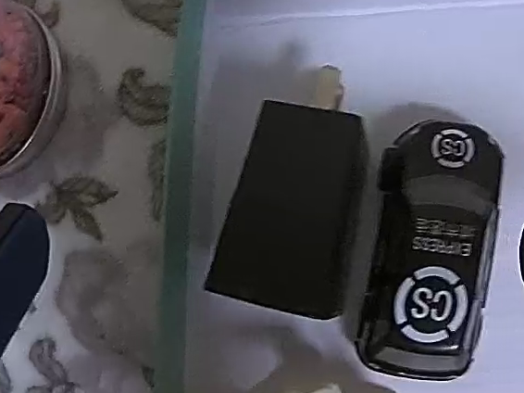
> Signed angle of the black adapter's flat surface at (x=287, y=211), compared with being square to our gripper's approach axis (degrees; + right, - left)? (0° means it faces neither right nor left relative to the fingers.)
-15
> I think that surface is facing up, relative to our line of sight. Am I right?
Yes
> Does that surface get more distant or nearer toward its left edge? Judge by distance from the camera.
More distant
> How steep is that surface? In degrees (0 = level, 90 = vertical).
4 deg
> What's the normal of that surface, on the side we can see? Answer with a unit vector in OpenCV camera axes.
(-0.23, -0.18, -0.96)
